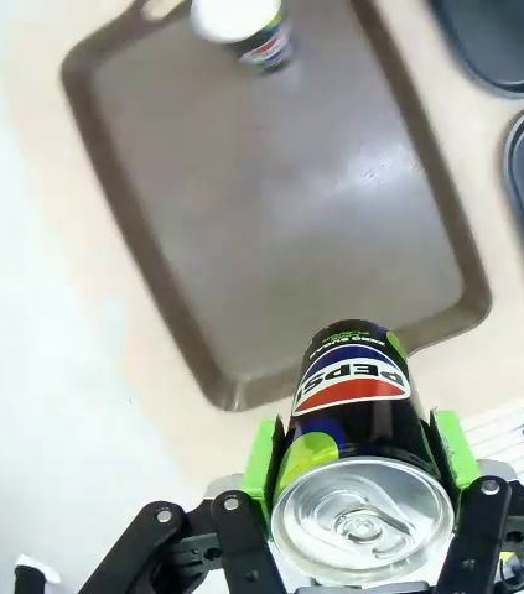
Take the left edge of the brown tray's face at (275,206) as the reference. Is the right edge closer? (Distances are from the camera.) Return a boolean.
true
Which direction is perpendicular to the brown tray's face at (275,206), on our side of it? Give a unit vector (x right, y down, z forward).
(-0.17, 0.29, -0.94)
